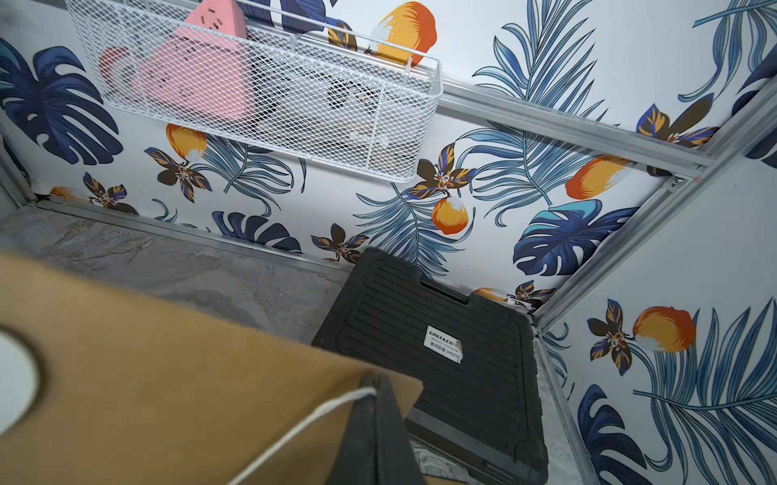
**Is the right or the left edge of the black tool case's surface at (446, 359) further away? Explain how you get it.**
Normal (right, down, forward): (0.26, -0.73, -0.63)
Result: The right edge

